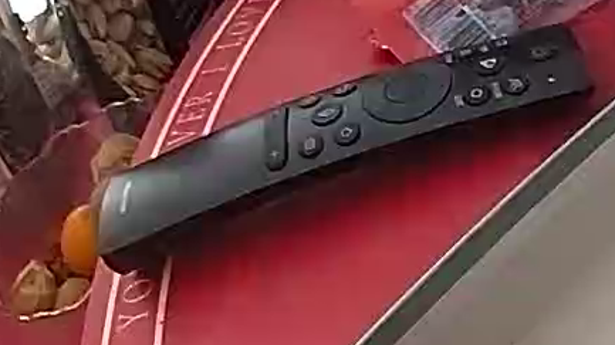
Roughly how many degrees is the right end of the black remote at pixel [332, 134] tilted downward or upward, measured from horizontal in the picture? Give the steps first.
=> Ends: right [585, 50]; left [91, 235]
Result: Upward by 21°.
